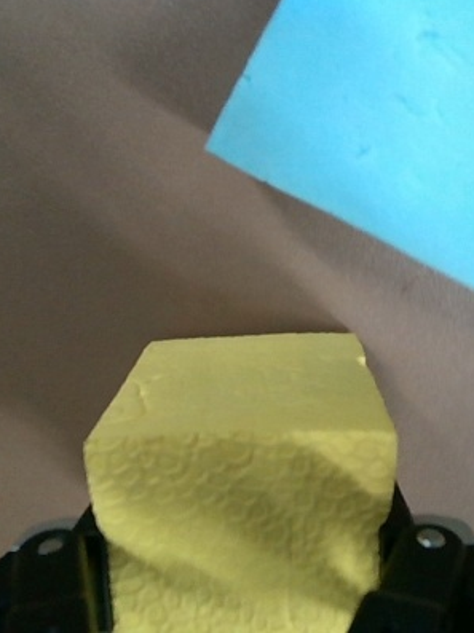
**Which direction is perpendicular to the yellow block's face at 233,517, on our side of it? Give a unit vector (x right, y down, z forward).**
(-0.06, 0.28, -0.96)

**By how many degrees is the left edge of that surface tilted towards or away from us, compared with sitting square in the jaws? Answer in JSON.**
{"direction": "towards", "degrees": 1}

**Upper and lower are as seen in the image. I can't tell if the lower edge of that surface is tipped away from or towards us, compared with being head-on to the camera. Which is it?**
Away.

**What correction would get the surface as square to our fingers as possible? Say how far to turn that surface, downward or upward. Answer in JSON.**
{"turn": "up", "degrees": 4}

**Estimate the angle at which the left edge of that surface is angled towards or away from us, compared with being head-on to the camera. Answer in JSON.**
{"direction": "away", "degrees": 4}

